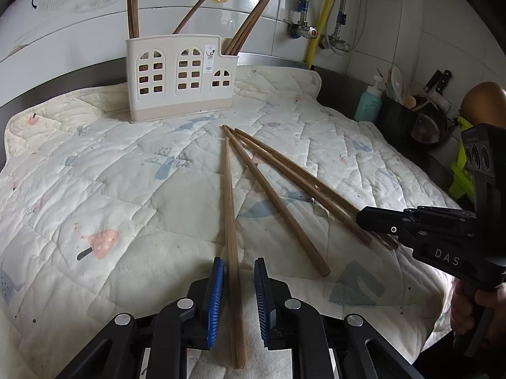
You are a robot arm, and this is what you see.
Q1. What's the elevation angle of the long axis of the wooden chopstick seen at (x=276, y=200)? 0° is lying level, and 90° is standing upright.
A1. 0 degrees.

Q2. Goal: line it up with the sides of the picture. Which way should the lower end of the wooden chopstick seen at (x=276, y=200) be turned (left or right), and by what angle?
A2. Turn it left by 35 degrees.

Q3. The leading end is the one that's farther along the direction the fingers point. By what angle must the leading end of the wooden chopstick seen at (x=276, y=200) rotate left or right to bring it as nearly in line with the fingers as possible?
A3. Turn it right by 24 degrees.

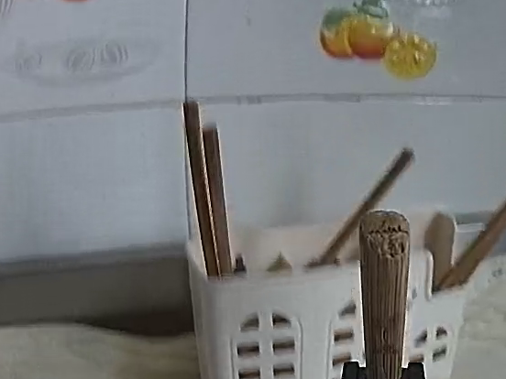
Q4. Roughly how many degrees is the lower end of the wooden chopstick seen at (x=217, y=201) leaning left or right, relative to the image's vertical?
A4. Right by 7 degrees.

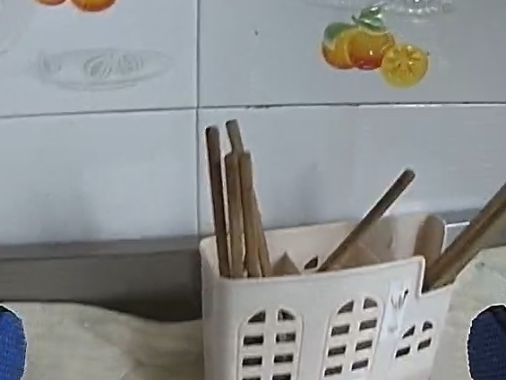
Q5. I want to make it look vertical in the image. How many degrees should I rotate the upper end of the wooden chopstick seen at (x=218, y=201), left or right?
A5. Turn it right by 5 degrees.

